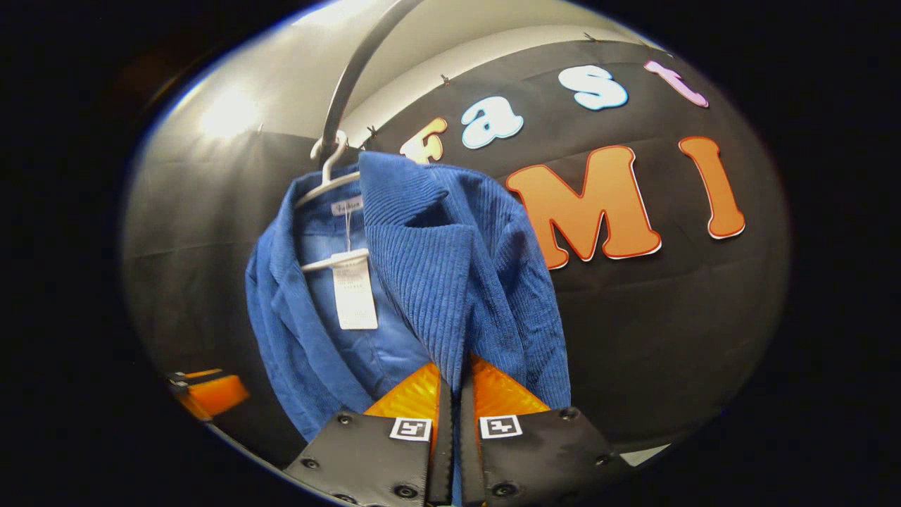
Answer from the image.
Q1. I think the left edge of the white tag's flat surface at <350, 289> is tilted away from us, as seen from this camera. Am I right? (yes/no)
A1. yes

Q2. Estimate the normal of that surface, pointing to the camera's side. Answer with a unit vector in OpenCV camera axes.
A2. (-0.10, -0.13, -0.99)

